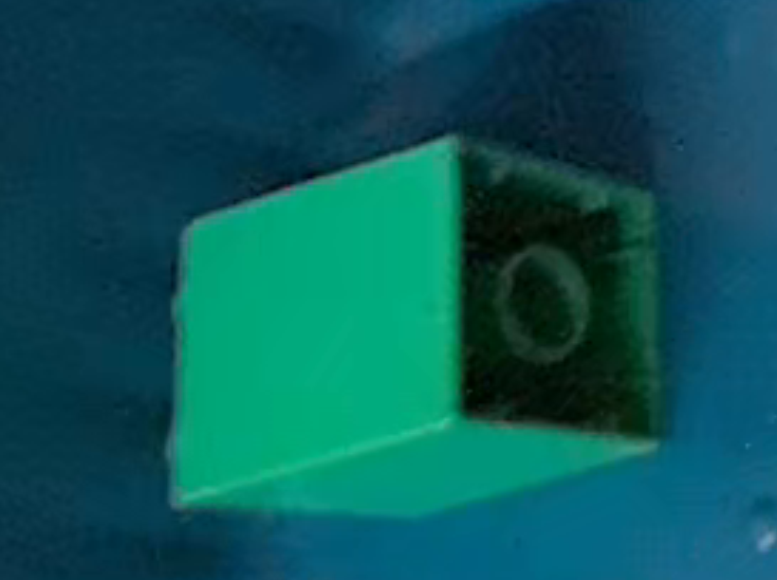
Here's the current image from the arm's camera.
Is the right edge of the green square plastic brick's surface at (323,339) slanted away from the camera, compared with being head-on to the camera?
no
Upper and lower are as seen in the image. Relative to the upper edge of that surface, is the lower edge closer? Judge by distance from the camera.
yes
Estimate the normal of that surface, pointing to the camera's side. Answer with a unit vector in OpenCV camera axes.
x=-0.73, y=-0.15, z=-0.66
